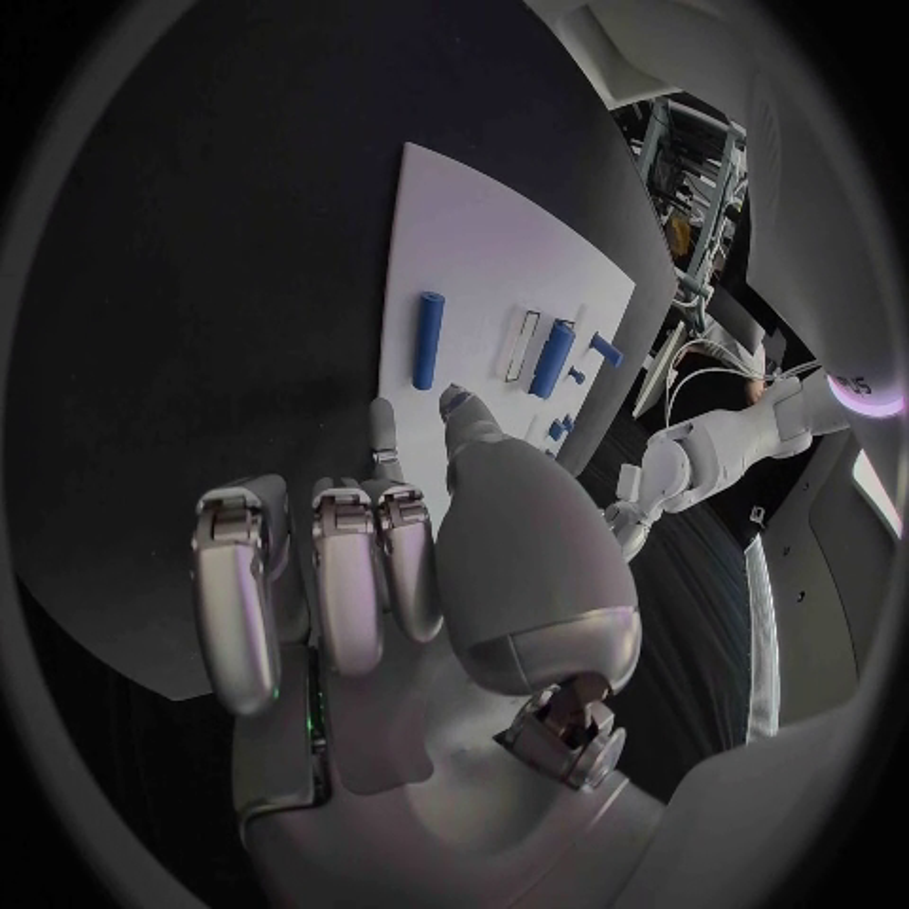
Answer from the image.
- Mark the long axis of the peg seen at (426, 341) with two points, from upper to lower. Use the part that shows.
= (433, 292) and (421, 389)
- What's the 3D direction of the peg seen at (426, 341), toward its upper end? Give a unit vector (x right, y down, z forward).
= x=0.20, y=-0.73, z=-0.65
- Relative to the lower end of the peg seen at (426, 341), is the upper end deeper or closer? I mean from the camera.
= Closer.
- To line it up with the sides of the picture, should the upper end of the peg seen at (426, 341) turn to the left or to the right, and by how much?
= Turn it 7° left.
